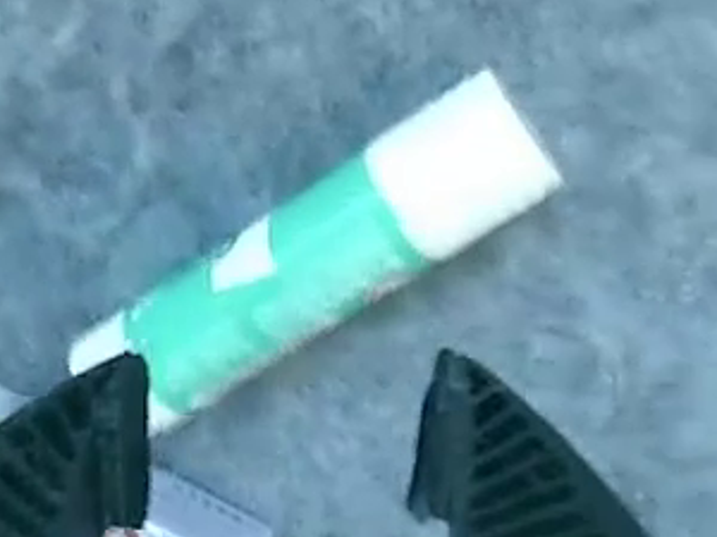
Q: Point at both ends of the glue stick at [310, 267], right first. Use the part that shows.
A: [526, 122] and [96, 411]
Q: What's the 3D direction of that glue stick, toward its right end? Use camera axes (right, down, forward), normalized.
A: [0.80, -0.53, -0.29]
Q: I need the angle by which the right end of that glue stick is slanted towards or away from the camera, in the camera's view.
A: 20° towards the camera.
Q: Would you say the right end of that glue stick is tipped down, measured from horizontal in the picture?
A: No.
